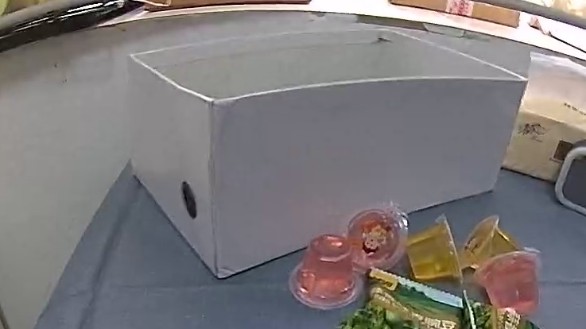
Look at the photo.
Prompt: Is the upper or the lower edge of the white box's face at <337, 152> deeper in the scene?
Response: The lower edge

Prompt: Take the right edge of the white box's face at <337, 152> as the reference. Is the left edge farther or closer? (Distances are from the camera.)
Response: Closer

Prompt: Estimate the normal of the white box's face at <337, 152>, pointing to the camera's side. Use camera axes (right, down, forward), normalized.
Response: [0.52, 0.37, -0.77]

